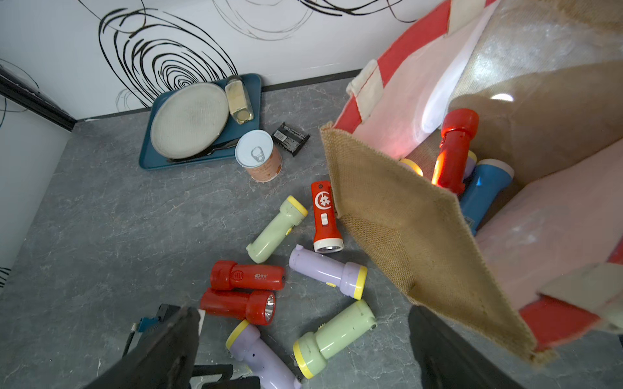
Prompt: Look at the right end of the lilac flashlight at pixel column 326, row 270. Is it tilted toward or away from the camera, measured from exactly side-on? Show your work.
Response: Ends: right column 364, row 286; left column 290, row 255
Axis, left to right (right, down, forward): x=0.90, y=0.23, z=-0.37
Result: toward

